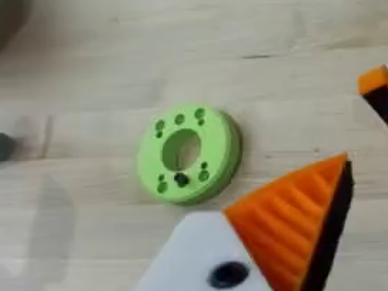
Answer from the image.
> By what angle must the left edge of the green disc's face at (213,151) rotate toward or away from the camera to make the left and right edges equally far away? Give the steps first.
Normal (right, down, forward): (-0.57, -0.29, -0.77)
Result: Turn it 35° toward the camera.
